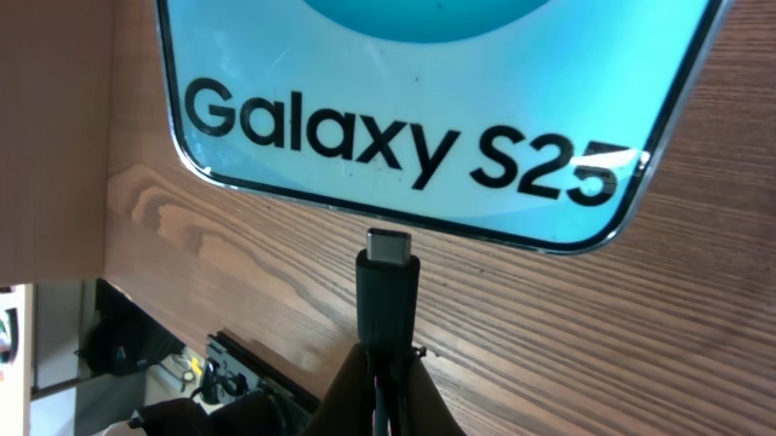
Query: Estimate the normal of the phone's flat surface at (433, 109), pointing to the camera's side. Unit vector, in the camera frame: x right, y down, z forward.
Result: [-0.21, 0.37, -0.91]
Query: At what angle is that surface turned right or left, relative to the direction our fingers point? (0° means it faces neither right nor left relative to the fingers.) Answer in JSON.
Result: {"direction": "left", "degrees": 12}
